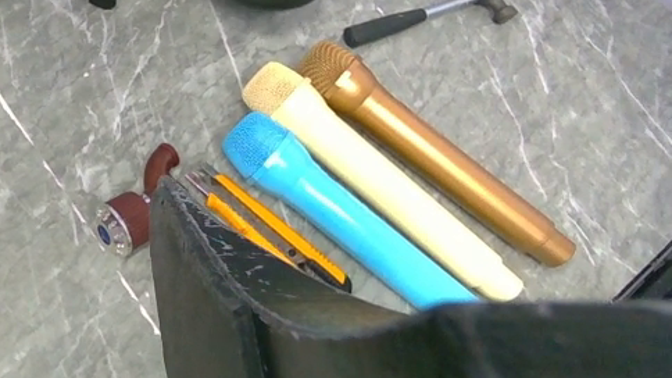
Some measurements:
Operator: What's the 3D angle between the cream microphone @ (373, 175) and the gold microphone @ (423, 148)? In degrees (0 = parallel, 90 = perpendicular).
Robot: 4°.
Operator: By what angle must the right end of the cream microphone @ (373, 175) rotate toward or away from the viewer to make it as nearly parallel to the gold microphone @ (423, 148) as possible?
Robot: Turn it away from the viewer by 2°.
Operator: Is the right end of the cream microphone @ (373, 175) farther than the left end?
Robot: Yes.
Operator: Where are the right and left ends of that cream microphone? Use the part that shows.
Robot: (510, 299) and (258, 72)
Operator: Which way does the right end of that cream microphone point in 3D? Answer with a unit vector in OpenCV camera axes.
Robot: x=0.70, y=0.68, z=0.22
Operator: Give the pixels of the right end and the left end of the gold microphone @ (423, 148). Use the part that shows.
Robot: (565, 260) and (306, 55)
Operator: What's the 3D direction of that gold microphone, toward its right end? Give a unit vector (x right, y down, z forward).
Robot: x=0.73, y=0.63, z=0.25
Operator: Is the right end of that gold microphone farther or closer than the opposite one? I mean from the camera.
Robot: Farther.
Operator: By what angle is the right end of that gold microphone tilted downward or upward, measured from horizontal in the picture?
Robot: Downward by 38°.
